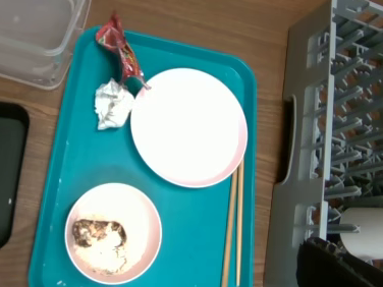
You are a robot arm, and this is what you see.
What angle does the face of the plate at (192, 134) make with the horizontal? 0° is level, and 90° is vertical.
1 degree
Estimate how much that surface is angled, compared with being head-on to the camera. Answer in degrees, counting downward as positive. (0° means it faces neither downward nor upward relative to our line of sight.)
-16
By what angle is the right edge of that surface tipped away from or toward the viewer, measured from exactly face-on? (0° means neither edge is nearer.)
21 degrees away from the viewer
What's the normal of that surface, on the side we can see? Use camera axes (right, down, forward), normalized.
x=0.35, y=-0.23, z=-0.91
